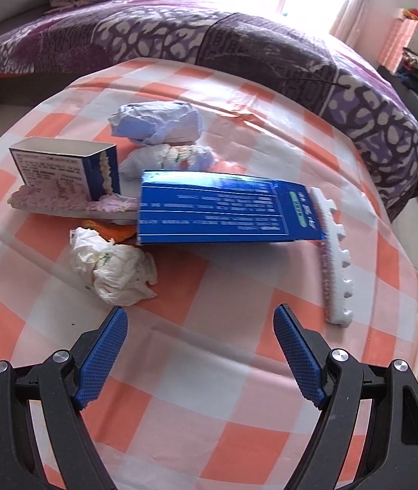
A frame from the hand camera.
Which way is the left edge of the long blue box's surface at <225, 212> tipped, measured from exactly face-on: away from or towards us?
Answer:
Towards us.
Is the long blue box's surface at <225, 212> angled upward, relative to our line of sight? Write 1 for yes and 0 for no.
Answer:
1
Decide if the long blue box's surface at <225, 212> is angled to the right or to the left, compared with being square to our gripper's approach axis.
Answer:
To the right.
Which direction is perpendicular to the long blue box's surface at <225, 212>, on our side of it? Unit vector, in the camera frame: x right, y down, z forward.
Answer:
[0.35, -0.37, -0.86]
